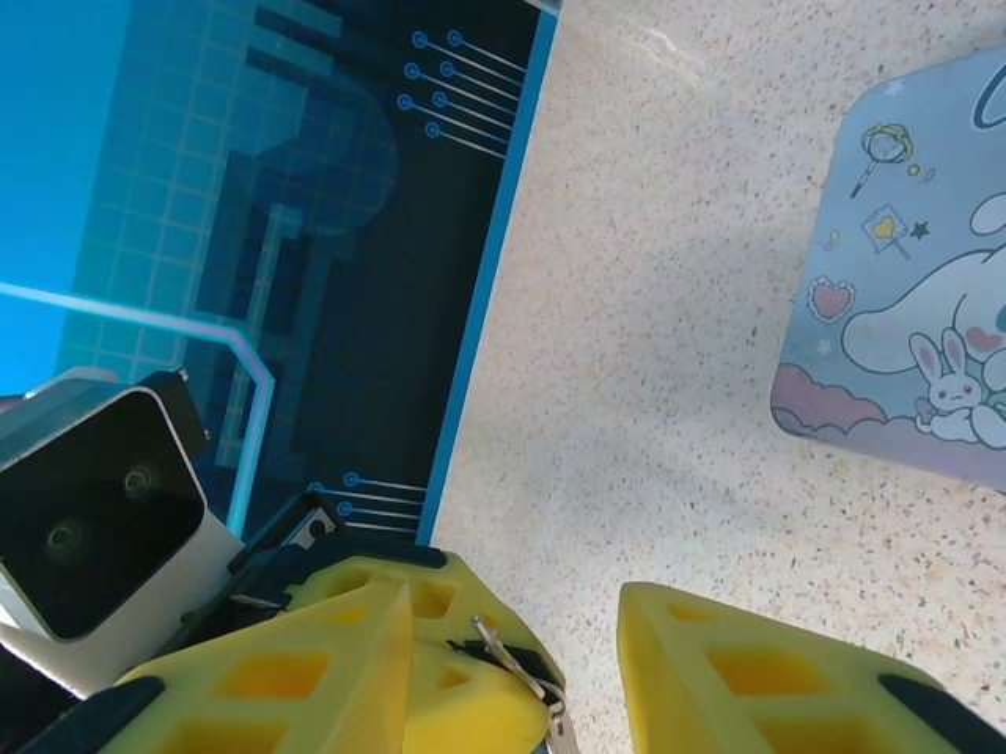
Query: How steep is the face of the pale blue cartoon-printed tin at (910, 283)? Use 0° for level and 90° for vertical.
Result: 1°
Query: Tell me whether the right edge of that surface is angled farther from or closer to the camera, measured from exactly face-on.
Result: Closer to the camera
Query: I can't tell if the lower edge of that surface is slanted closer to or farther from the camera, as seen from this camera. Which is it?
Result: Closer to the camera
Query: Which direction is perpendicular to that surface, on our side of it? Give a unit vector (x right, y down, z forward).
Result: x=-0.88, y=-0.20, z=-0.42
